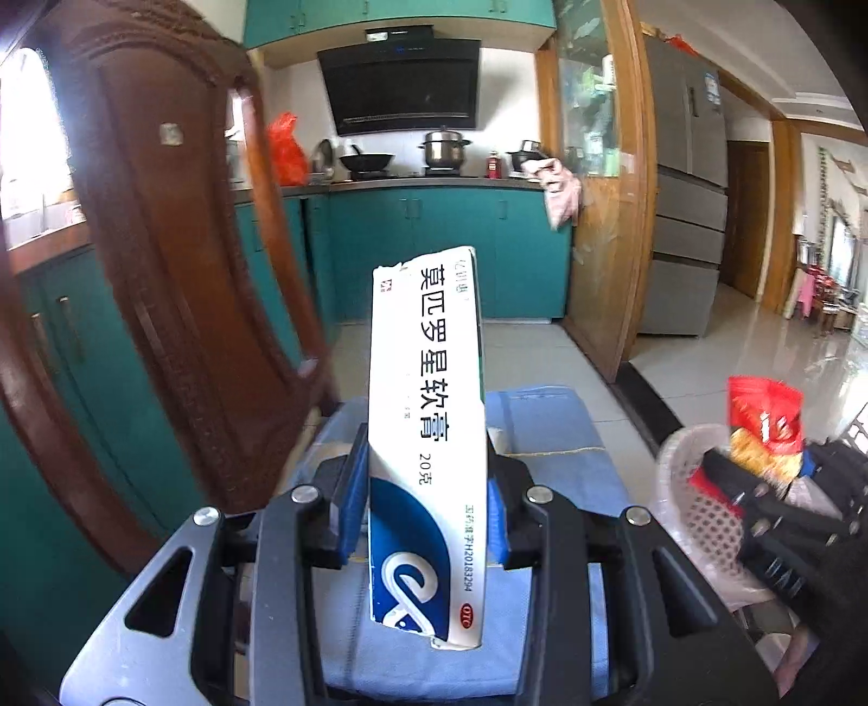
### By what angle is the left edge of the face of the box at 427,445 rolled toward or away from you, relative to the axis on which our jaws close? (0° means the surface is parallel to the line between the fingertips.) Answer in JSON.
{"direction": "away", "degrees": 24}

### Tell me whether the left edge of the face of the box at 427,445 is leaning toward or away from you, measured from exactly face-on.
Away

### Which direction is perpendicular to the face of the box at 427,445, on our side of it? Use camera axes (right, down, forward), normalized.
[-0.35, -0.29, -0.89]

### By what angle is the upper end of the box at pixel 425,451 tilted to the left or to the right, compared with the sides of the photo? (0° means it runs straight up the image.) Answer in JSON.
{"direction": "none", "degrees": 0}

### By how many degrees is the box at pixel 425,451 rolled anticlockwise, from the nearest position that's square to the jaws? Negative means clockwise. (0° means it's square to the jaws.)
0

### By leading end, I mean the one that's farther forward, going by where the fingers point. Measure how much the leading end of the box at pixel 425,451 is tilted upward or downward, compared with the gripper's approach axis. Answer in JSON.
{"direction": "up", "degrees": 56}

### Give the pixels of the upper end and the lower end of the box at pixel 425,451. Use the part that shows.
425,247 and 423,650

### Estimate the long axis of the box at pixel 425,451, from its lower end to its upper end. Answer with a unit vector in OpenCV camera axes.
[-0.01, -0.95, 0.31]

